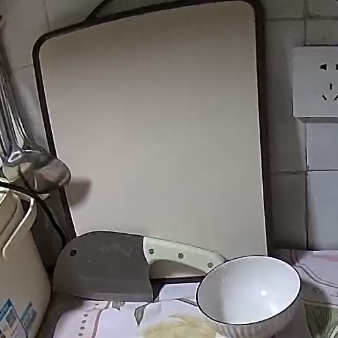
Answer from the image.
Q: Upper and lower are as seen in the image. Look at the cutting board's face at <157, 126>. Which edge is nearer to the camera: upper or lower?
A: Upper.
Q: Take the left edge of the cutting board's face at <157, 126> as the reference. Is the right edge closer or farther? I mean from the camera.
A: Closer.
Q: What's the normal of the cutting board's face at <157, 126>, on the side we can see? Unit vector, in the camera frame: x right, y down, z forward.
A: x=-0.28, y=0.31, z=-0.91
